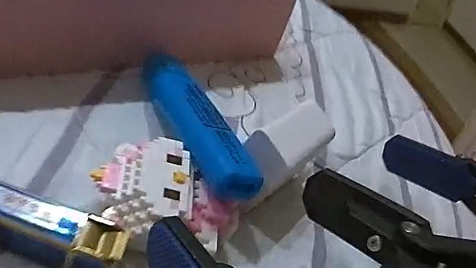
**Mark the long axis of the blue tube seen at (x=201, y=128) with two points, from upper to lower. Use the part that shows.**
(x=148, y=58) and (x=248, y=200)

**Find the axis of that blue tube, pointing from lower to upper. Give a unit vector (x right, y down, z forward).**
x=-0.48, y=-0.56, z=0.68

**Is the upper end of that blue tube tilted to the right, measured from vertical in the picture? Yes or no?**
no

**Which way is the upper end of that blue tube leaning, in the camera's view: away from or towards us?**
away from us

